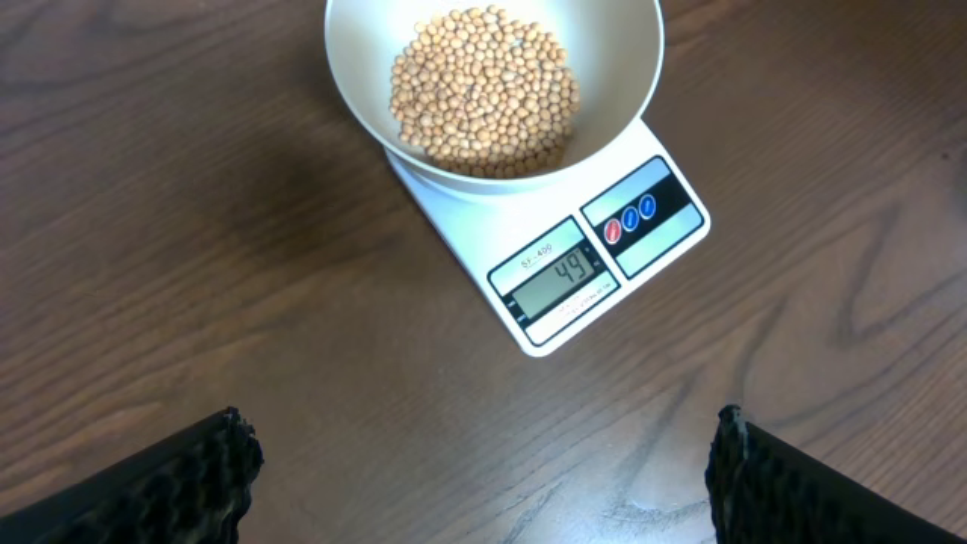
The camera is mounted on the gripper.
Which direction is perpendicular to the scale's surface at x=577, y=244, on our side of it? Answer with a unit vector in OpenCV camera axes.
x=0.12, y=-0.10, z=-0.99
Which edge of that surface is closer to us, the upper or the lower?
lower
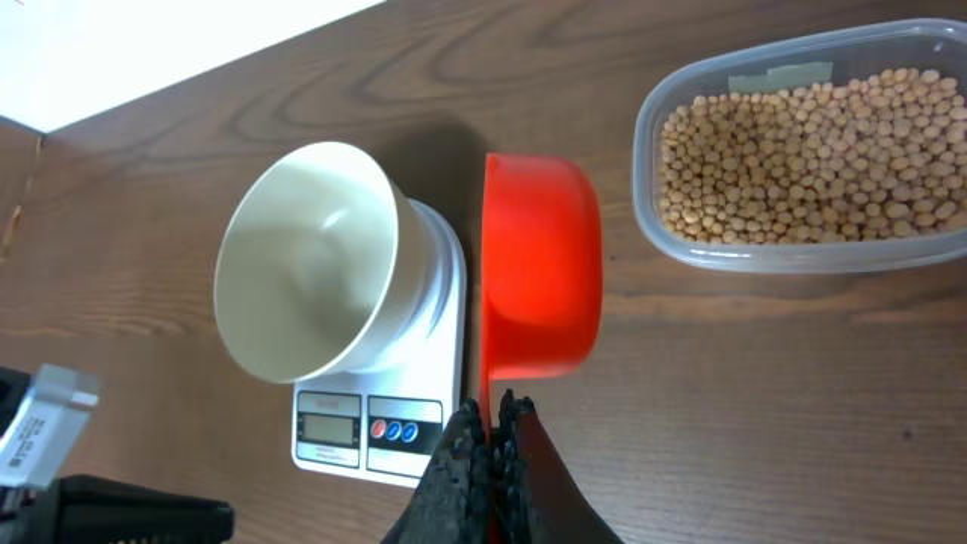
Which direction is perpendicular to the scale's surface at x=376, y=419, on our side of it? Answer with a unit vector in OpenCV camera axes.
x=-0.44, y=-0.13, z=-0.89
